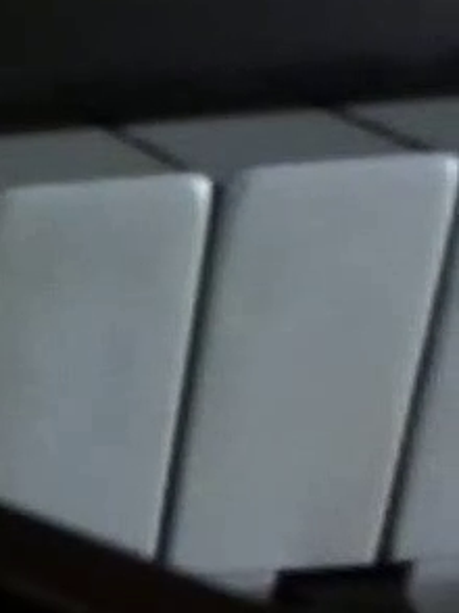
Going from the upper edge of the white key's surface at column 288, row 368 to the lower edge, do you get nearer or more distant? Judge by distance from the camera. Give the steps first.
Normal (right, down, forward): [0.53, 0.37, -0.76]
Result: More distant
